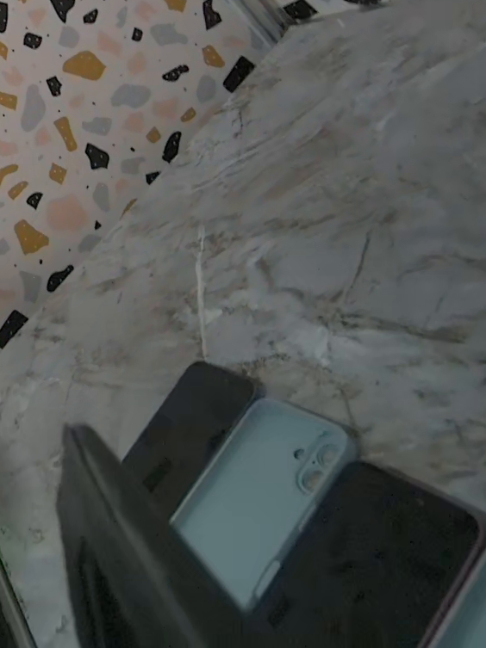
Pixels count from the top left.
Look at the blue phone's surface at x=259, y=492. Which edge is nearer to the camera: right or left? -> right
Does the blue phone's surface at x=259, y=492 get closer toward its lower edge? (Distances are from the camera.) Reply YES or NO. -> YES
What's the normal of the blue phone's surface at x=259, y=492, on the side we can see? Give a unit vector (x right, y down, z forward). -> x=-0.50, y=-0.63, z=-0.59
